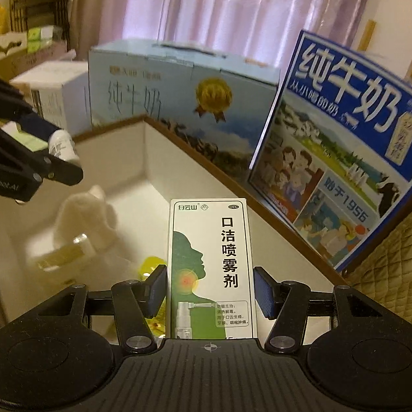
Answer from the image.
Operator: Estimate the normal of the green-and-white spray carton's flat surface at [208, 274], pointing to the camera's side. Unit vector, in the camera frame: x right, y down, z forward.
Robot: [0.02, -0.49, -0.87]
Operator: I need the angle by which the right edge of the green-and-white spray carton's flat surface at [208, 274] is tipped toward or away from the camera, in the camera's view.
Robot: Away from the camera by 2°
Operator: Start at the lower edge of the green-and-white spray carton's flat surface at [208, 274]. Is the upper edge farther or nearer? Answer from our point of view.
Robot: Farther
